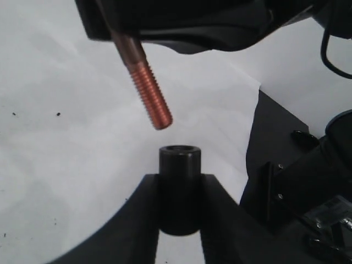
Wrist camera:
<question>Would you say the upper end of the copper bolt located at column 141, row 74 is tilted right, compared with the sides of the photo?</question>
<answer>no</answer>
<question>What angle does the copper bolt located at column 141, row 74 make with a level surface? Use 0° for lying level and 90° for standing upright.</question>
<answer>30 degrees</answer>
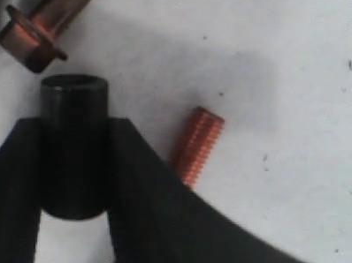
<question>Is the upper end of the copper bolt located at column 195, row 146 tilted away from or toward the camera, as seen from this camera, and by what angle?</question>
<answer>toward by 5 degrees</answer>
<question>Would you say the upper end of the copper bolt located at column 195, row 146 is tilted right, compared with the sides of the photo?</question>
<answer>yes</answer>
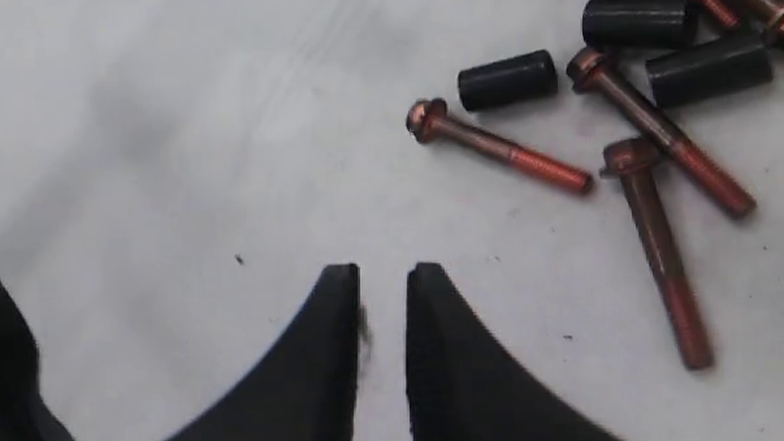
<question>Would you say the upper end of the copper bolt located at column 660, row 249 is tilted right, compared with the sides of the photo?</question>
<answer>no</answer>
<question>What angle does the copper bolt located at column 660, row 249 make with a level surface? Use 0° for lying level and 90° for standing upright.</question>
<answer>5 degrees</answer>
